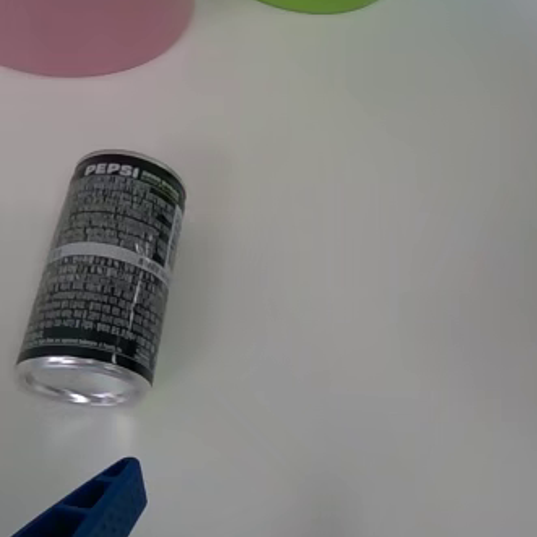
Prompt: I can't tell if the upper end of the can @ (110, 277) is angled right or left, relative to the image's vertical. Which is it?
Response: Right.

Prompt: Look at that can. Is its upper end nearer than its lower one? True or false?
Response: False.

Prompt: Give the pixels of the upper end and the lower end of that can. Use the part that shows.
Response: (140, 154) and (81, 403)

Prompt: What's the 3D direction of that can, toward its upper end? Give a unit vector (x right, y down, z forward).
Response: (0.09, -0.86, 0.49)

